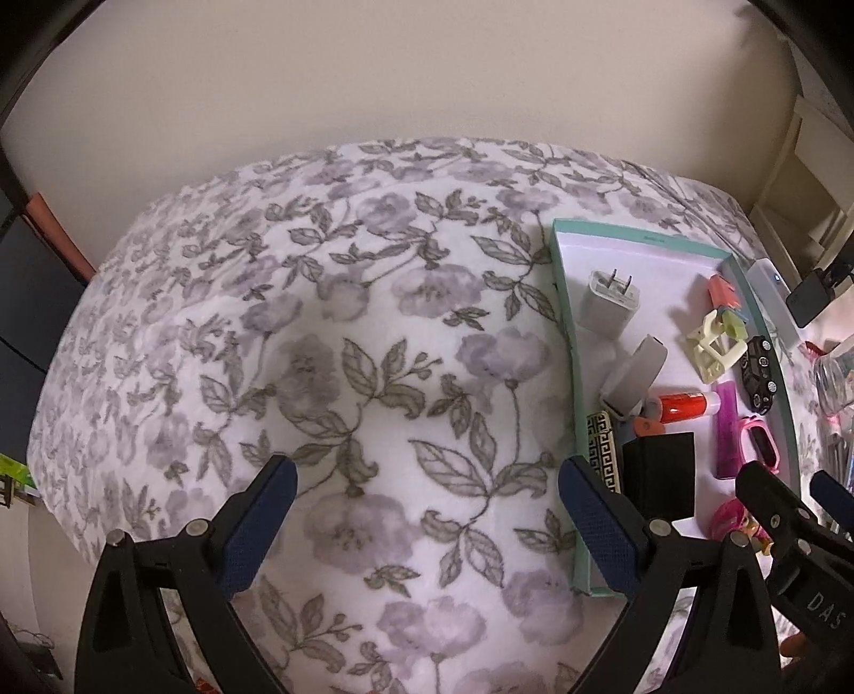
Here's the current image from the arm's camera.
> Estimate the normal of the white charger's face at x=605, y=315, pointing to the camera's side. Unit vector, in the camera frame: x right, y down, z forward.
(-0.46, 0.80, -0.39)
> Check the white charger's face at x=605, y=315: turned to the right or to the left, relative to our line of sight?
left
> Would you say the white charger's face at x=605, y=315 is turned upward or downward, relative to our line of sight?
down
